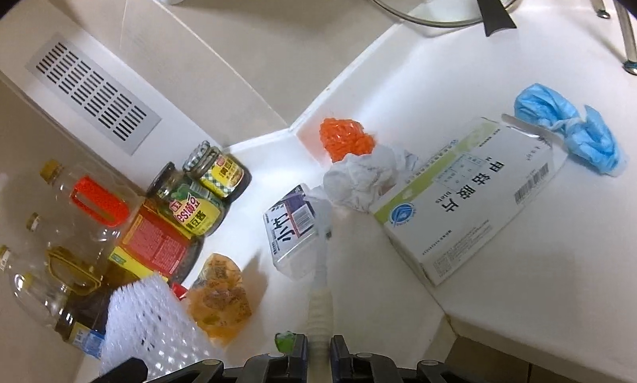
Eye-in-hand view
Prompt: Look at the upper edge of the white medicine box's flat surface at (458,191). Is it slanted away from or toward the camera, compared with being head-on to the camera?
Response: Away

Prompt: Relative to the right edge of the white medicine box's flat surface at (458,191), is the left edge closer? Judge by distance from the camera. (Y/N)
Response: N

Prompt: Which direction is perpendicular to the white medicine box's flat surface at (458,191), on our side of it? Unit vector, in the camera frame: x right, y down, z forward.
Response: (-0.59, -0.65, -0.49)

